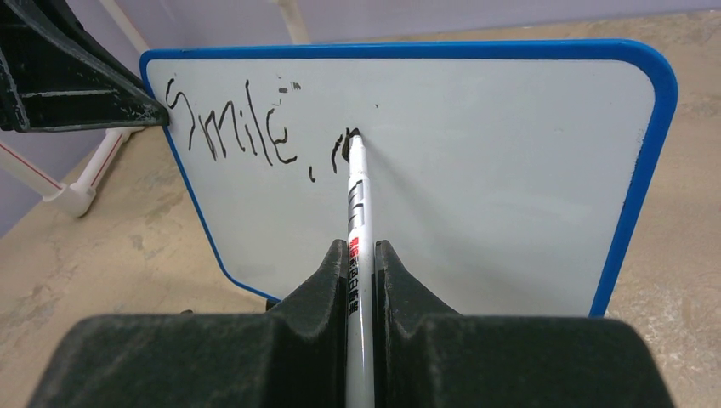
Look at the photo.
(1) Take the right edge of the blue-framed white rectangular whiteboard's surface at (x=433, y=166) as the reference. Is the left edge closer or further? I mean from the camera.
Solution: Further.
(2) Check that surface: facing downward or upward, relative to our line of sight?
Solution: Downward.
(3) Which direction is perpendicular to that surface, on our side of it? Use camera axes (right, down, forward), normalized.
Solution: (-0.46, 0.52, -0.72)
